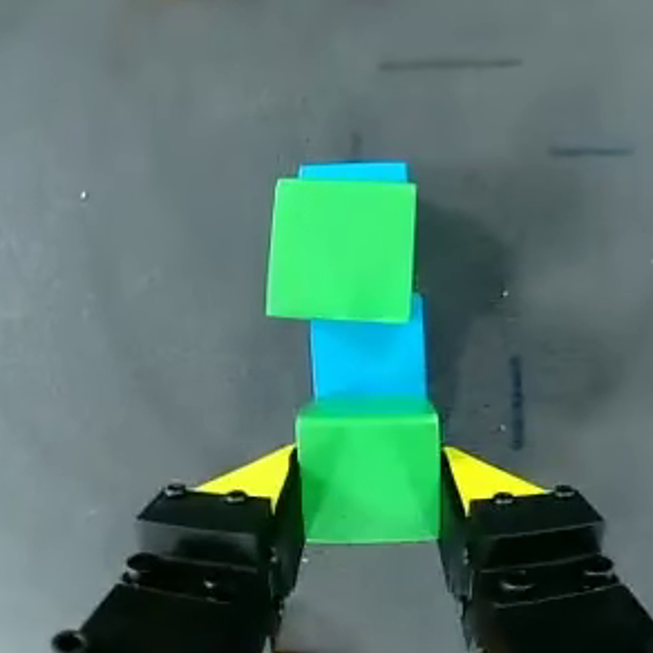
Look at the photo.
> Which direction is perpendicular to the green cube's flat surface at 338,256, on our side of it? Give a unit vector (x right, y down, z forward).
(-0.12, 0.04, -0.99)
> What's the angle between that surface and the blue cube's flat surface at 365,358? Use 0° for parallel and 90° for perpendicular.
1°
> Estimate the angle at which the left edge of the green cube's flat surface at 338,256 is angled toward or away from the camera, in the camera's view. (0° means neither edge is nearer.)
away from the camera by 5°
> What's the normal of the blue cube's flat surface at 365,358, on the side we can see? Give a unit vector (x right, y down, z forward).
(-0.14, 0.03, -0.99)
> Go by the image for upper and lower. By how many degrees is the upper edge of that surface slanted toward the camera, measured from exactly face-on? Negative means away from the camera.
6
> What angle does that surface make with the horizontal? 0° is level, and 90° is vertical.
0°
